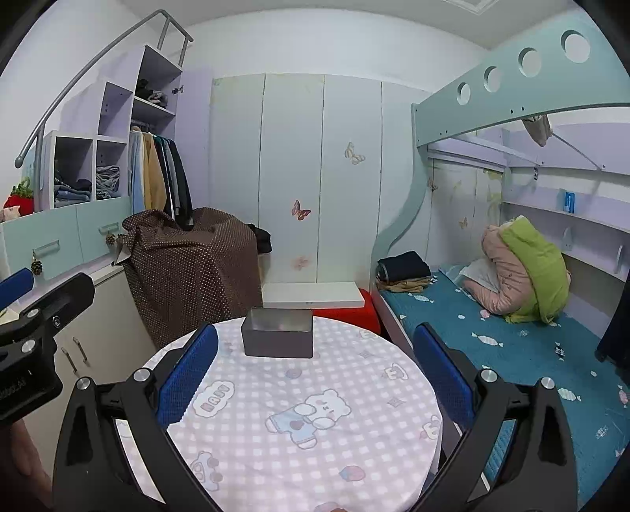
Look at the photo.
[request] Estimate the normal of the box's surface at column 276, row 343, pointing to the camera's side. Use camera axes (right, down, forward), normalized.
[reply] x=0.01, y=0.26, z=-0.97
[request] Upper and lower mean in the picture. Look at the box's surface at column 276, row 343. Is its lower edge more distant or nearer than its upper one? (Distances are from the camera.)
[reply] More distant.
